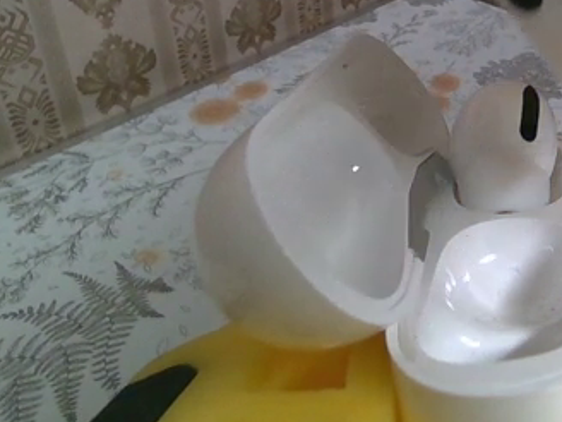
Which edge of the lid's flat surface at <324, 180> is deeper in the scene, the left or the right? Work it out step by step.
Normal (right, down, forward): [0.68, -0.51, -0.53]
Result: Right

